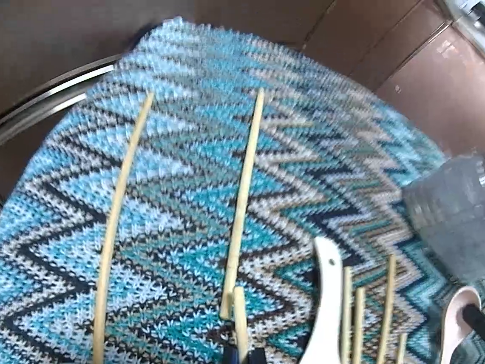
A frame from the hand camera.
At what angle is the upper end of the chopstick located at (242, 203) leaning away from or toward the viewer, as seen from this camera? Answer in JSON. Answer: {"direction": "away", "degrees": 39}
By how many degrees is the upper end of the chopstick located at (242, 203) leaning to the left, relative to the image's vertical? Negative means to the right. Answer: -9
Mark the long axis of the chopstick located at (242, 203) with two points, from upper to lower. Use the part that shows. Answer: (262, 88) and (223, 319)
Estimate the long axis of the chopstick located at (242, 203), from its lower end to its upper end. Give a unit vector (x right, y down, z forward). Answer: [0.14, -0.80, 0.58]
